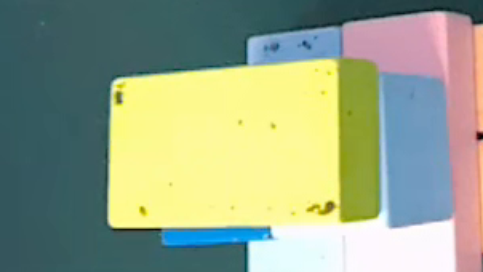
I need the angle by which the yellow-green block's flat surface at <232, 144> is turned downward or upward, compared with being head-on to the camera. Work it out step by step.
Normal (right, down, forward): (-0.62, -0.01, -0.78)
Result: upward by 1 deg
